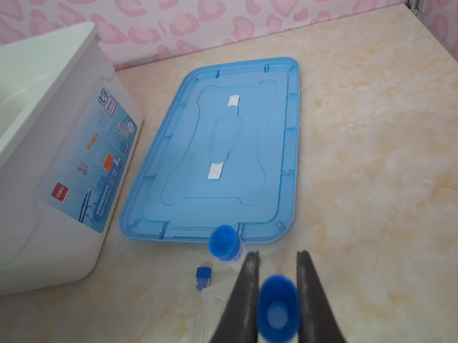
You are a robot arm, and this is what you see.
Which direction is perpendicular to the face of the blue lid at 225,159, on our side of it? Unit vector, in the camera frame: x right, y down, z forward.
(-0.34, -0.51, -0.79)

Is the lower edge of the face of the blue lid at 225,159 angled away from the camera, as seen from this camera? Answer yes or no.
No.

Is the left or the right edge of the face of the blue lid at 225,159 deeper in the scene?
The left edge.

